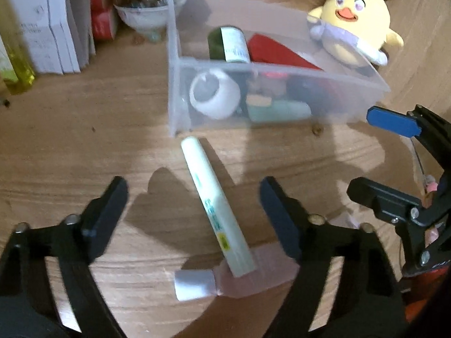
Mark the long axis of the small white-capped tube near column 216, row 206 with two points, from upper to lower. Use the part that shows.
column 186, row 137 and column 246, row 273

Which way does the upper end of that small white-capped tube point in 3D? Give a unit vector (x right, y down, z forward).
(-0.42, -0.82, 0.39)

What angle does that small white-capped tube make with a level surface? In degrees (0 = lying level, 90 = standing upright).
6°

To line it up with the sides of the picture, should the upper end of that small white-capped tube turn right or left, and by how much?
Turn it right by 24°

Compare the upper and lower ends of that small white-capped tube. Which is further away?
The upper end

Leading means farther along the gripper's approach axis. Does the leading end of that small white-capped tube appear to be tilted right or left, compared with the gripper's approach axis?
Left

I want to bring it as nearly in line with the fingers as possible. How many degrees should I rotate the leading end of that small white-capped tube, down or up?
Turn it down by 34°

